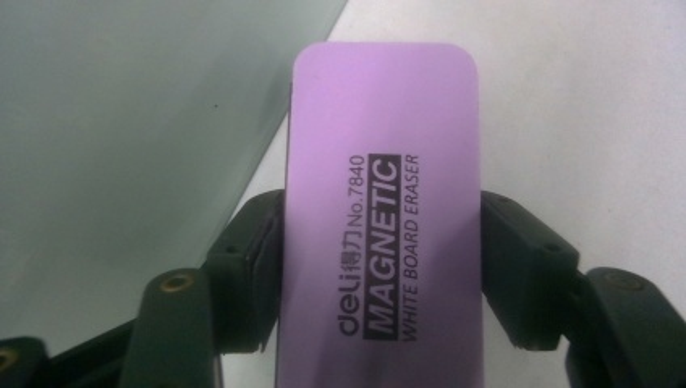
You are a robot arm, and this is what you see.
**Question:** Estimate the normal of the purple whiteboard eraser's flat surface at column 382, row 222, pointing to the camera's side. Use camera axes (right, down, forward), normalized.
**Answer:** x=0.00, y=-0.11, z=-0.99

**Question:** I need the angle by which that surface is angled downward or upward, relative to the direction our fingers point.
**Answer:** 24° upward.

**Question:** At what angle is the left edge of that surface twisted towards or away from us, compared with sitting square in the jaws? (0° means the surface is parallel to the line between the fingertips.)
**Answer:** 0°.

